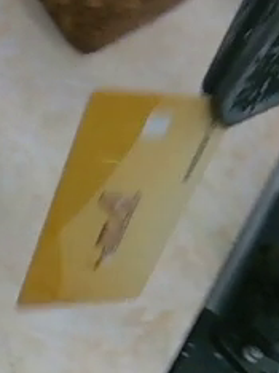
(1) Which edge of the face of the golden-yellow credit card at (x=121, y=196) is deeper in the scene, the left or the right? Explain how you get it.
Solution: Normal (right, down, forward): [0.45, 0.56, -0.70]
Result: right
